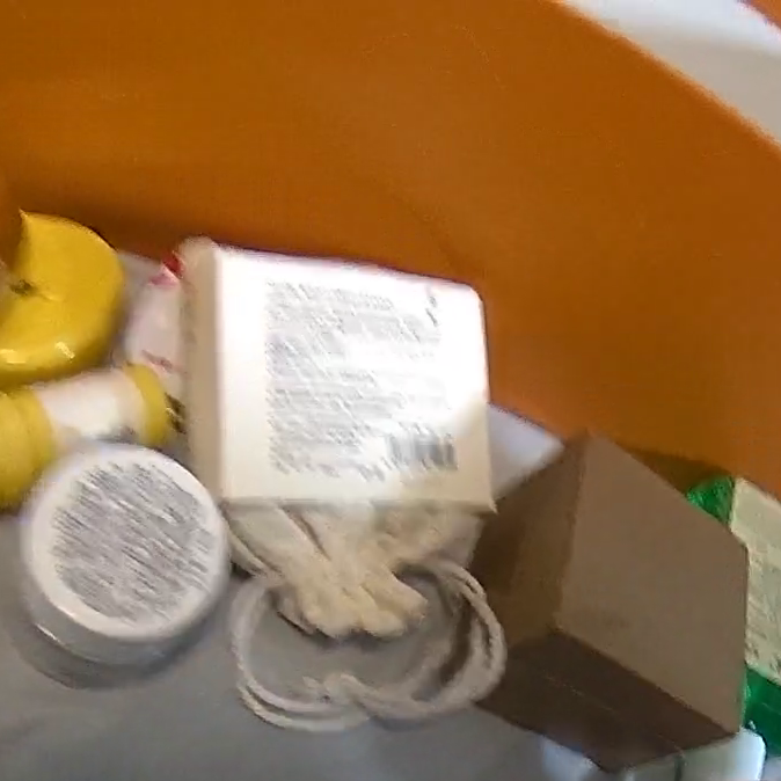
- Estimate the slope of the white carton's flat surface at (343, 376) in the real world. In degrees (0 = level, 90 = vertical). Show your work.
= Normal (right, down, forward): (0.27, -0.30, -0.92)
Up: (0.42, -0.56, -0.71)
Result: 21°
